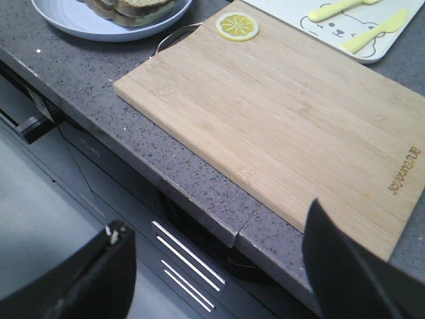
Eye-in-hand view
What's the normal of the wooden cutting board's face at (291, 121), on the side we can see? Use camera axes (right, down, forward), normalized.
[0.07, -0.53, -0.85]
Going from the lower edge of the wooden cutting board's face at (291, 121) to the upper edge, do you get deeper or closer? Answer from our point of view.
Deeper
